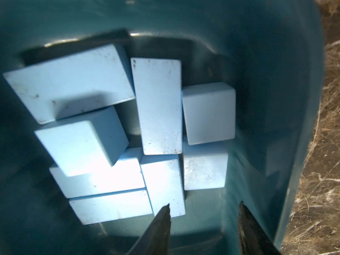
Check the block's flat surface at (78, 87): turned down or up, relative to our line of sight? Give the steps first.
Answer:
Normal (right, down, forward): (-0.08, 0.39, -0.92)
Result: Down
